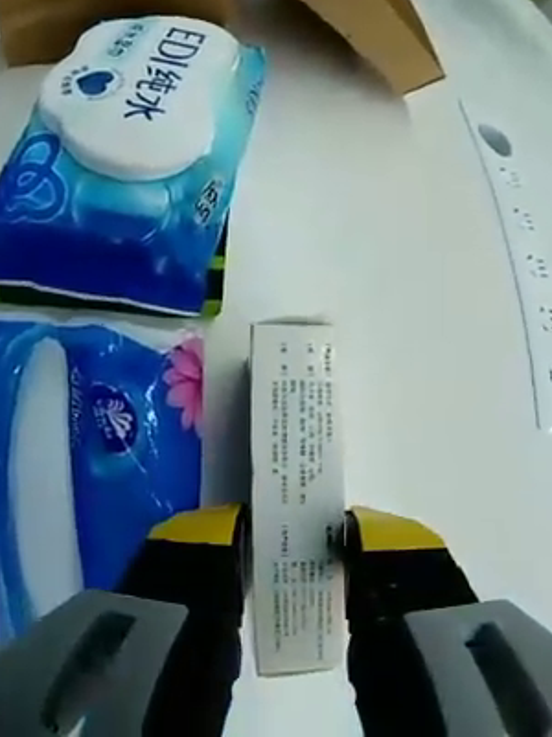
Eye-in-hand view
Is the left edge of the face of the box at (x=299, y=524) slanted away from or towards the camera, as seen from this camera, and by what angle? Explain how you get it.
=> Normal (right, down, forward): [0.04, -0.23, -0.97]
Result: towards the camera by 6 degrees
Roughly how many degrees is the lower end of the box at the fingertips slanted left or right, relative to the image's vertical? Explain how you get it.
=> Ends: lower (x=302, y=675); upper (x=290, y=322)
Result: right by 2 degrees
